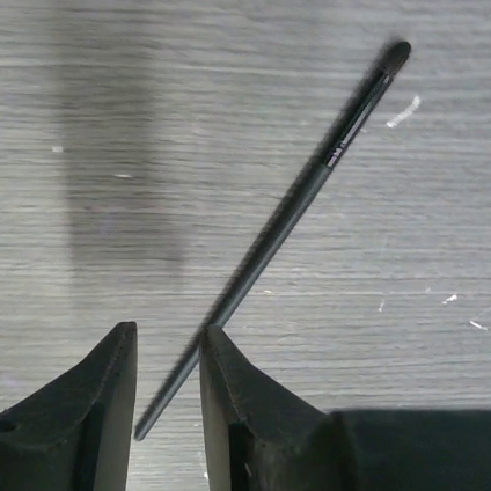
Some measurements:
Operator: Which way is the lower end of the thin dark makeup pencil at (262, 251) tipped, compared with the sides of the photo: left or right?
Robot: left
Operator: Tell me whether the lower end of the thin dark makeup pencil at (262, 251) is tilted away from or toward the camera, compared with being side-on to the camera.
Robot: away from the camera
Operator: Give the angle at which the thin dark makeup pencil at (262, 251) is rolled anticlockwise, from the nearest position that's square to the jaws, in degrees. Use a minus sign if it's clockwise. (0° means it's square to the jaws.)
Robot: -32
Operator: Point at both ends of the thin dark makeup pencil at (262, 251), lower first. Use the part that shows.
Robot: (134, 438) and (406, 41)
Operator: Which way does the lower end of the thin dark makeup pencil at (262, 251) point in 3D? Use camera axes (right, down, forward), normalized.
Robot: x=-0.53, y=0.81, z=0.24
